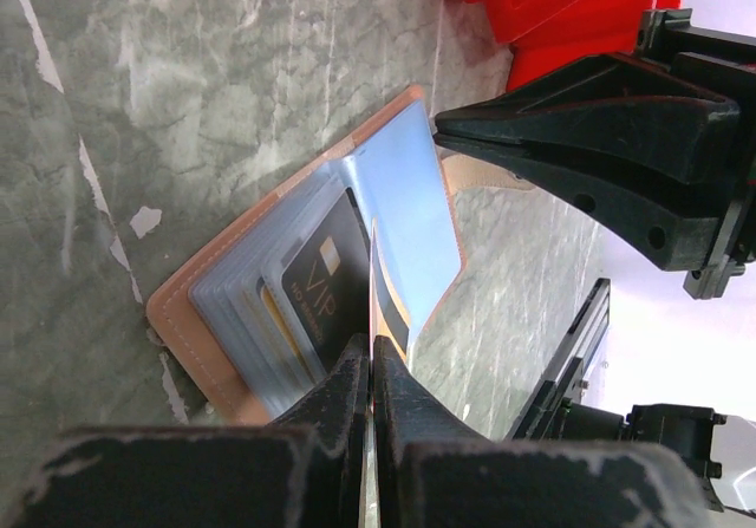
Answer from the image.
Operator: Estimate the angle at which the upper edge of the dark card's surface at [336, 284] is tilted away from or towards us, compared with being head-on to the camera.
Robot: Away from us by 6°.
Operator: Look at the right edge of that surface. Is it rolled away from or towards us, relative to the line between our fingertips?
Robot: Away from us.
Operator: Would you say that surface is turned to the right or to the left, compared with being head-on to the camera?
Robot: To the right.
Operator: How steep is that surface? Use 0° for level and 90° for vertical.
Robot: 12°.
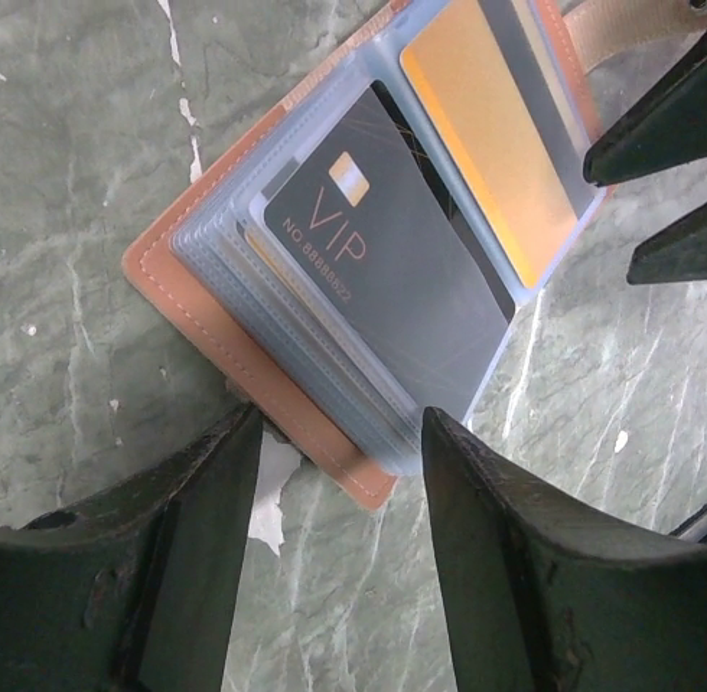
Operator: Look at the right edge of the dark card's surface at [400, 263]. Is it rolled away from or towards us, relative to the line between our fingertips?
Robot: Away from us.
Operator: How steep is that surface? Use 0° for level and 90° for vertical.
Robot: 9°.
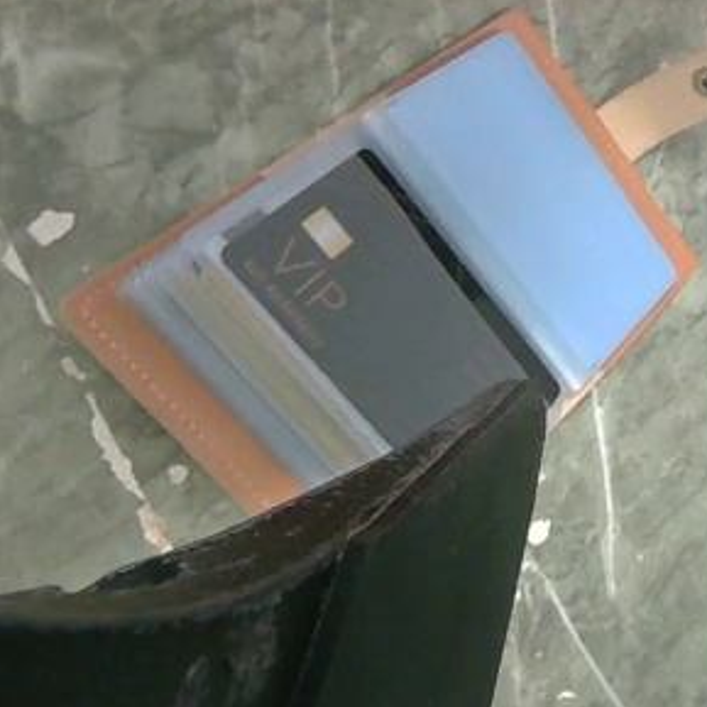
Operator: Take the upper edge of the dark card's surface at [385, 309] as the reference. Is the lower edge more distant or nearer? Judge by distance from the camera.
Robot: Nearer.
